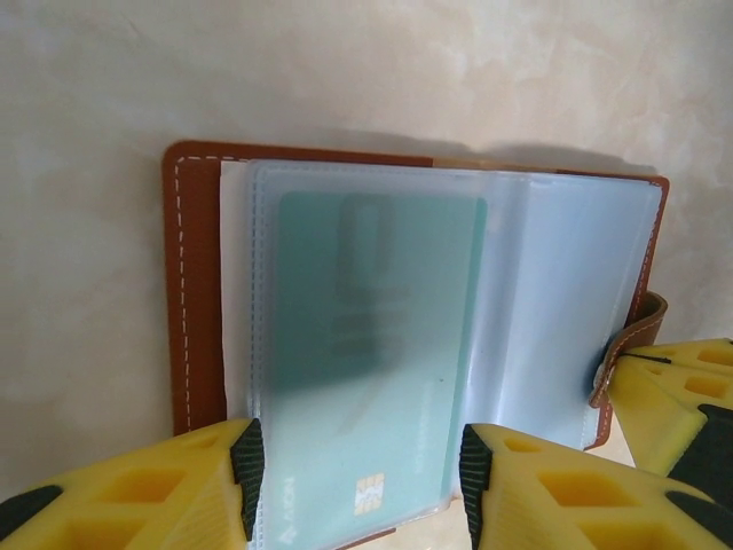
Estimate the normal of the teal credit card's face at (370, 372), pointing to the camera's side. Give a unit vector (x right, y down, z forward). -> x=0.50, y=0.25, z=-0.83
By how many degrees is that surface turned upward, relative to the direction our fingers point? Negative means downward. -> 9
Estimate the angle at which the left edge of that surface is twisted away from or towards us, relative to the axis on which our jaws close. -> 30° towards
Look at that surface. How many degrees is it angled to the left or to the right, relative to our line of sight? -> 34° right
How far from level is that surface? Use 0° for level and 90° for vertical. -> 2°
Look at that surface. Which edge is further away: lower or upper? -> lower
